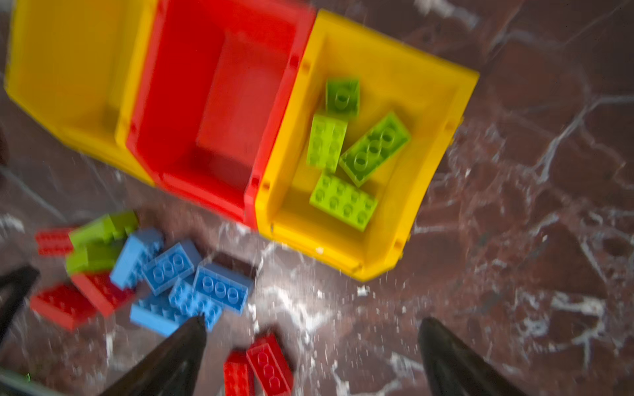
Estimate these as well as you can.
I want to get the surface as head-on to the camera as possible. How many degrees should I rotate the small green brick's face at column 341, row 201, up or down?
Turn it up by 8°.

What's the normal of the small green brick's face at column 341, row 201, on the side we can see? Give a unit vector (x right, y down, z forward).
(-0.05, 0.13, -0.99)

